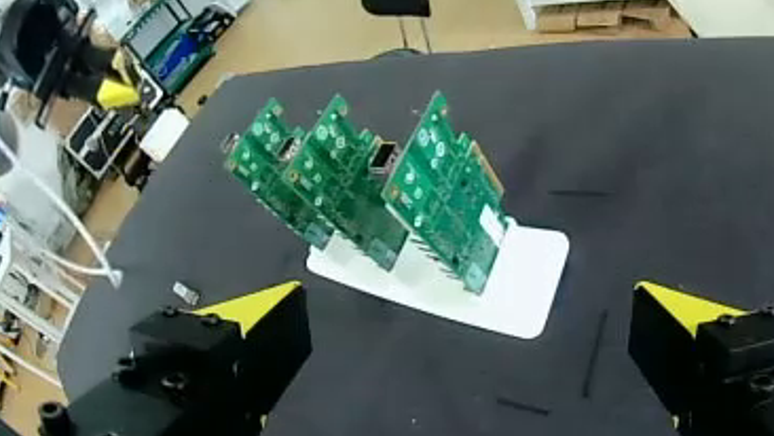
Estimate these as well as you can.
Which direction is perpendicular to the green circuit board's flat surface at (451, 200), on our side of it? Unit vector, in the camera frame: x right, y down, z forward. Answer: (0.74, 0.15, -0.65)
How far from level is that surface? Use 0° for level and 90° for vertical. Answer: 89 degrees
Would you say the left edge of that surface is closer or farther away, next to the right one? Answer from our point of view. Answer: closer
